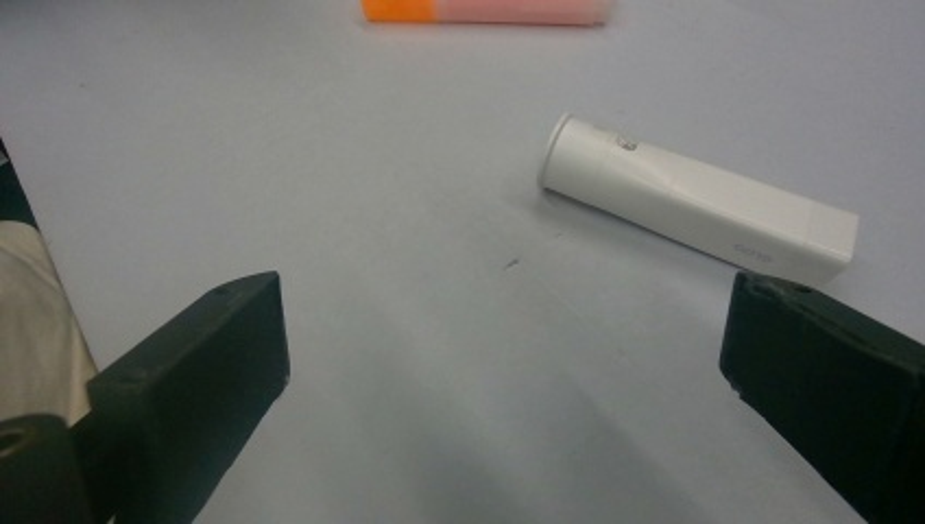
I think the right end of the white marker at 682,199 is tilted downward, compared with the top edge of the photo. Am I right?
Yes
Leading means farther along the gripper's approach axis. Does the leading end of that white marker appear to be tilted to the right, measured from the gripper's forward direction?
No
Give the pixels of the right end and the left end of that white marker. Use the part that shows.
847,264 and 547,147
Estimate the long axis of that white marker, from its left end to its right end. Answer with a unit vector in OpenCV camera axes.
x=0.87, y=0.42, z=-0.26
